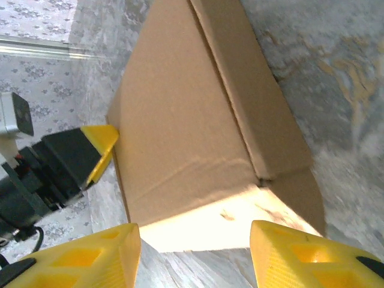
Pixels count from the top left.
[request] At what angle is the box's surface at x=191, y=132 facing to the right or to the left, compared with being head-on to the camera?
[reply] To the left by 56°.
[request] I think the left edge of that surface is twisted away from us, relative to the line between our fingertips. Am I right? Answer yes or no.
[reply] Yes.
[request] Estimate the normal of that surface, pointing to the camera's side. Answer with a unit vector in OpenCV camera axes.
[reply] (-0.82, 0.12, -0.56)
